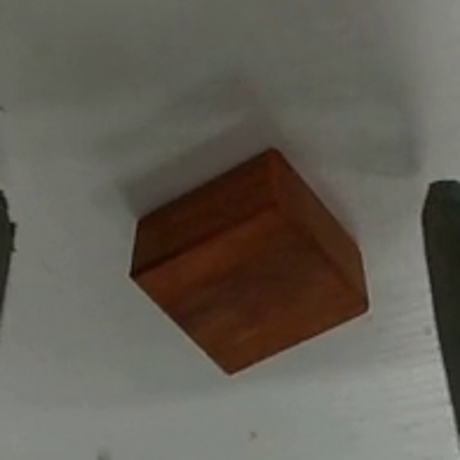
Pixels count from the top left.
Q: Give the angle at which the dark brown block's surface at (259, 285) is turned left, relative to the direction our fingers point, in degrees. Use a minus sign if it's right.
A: -1
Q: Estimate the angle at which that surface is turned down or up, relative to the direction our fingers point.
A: 19° up.
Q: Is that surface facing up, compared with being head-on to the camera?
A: No.
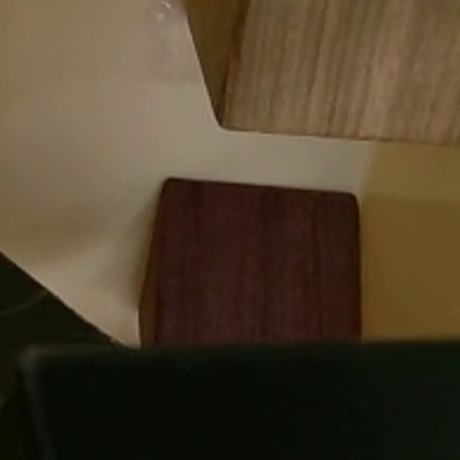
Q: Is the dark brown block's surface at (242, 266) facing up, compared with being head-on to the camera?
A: Yes.
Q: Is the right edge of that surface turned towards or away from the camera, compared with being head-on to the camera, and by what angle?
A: 8° away from the camera.
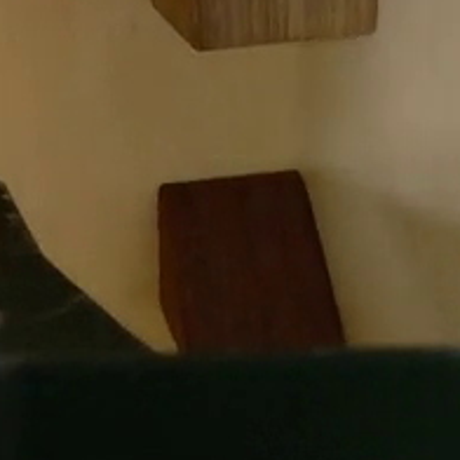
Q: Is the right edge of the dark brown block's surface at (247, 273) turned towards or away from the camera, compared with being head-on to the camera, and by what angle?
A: 4° towards the camera.
